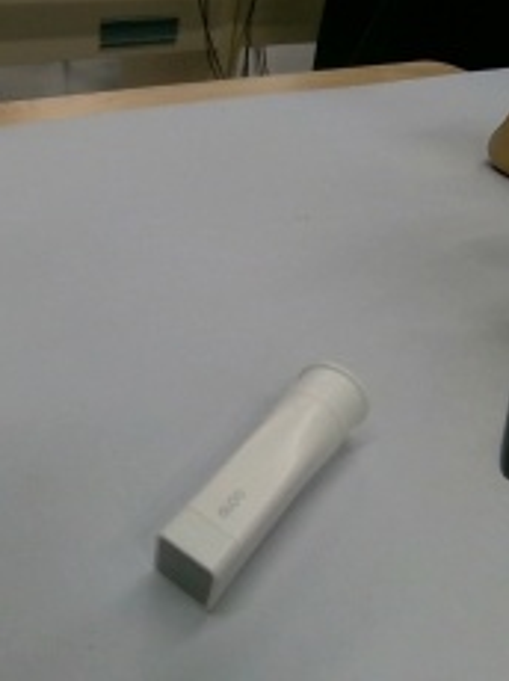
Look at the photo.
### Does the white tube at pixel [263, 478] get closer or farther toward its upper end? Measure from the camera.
Farther

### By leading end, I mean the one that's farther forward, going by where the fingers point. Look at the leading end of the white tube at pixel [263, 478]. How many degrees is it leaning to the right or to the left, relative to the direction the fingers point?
41° right

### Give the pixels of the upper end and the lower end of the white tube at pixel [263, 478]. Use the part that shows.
[352, 375] and [171, 582]

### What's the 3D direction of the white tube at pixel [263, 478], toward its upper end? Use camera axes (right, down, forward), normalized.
x=0.53, y=-0.48, z=0.70

